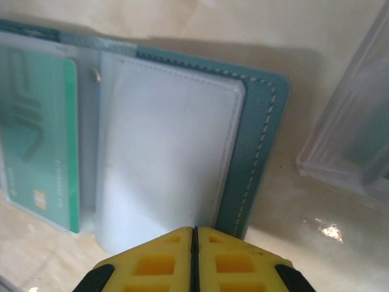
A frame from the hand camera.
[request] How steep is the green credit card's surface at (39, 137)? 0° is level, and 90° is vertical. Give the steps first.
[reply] Normal (right, down, forward): (-0.37, 0.28, -0.88)
Up: (-0.36, 0.28, -0.89)
Result: 1 degree.
